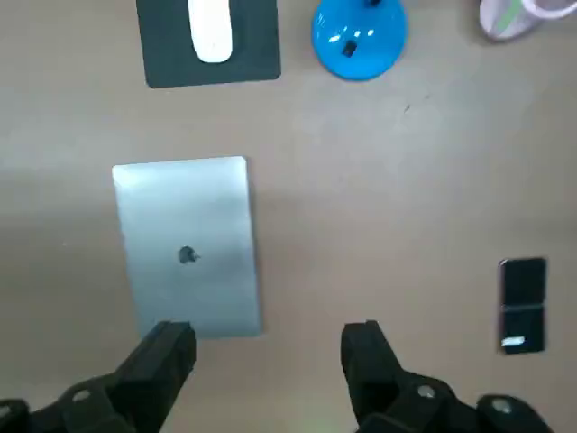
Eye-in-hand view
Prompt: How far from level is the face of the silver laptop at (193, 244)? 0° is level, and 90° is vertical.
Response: 0 deg

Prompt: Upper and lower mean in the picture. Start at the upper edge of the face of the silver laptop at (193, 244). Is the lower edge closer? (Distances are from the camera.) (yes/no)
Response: no

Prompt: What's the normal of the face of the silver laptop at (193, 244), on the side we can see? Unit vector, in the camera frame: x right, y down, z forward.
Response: [-0.02, 0.17, -0.99]

